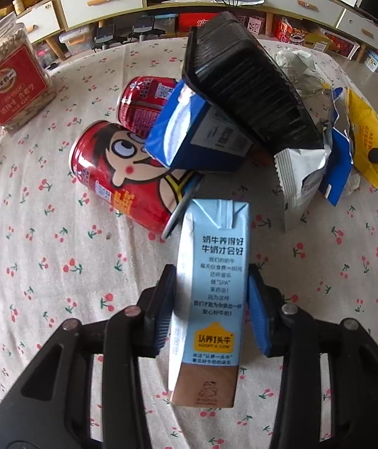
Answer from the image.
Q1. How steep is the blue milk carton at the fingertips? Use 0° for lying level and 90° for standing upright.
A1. 4 degrees

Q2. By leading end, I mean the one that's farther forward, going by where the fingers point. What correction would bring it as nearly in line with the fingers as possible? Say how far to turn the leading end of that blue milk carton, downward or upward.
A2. Turn it 54 degrees down

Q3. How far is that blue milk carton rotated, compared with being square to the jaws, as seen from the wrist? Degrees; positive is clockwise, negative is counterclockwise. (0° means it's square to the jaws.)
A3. 5

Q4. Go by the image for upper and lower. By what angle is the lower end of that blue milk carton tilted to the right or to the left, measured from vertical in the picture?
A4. 4 degrees left

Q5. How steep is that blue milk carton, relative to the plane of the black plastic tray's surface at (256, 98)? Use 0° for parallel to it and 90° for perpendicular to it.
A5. 68 degrees

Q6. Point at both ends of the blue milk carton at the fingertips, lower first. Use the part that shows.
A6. (202, 407) and (217, 199)

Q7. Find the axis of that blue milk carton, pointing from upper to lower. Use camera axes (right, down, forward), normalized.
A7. (-0.10, 0.94, -0.32)

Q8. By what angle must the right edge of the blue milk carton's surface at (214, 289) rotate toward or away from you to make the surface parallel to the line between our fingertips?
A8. Turn it 3 degrees toward me

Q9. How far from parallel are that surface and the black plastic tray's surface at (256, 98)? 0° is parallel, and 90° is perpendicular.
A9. 75 degrees

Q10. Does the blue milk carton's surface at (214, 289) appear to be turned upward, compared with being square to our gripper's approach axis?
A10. Yes

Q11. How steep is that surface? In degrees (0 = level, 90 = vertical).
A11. 5 degrees

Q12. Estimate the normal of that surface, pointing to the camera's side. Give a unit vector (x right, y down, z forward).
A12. (-0.03, -0.32, -0.95)

